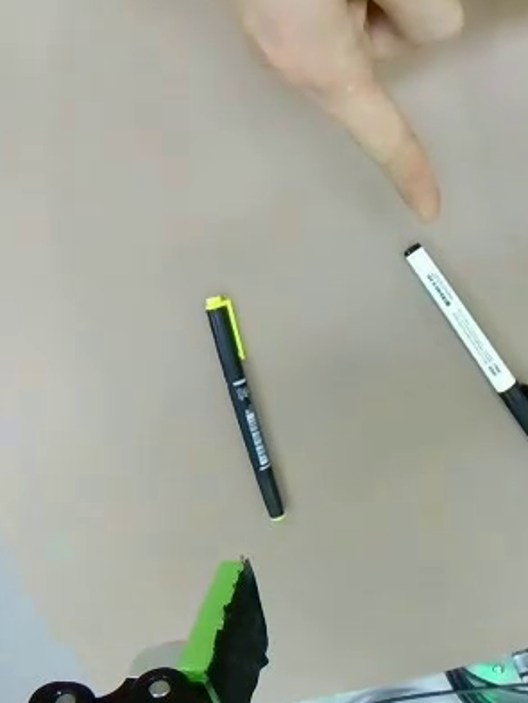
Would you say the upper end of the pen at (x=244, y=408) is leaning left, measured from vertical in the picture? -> Yes
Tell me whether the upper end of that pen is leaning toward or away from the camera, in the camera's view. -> Toward
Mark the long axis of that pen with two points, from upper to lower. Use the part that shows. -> (x=215, y=296) and (x=277, y=520)
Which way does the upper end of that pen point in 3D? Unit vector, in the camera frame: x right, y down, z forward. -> (-0.24, -0.95, -0.20)
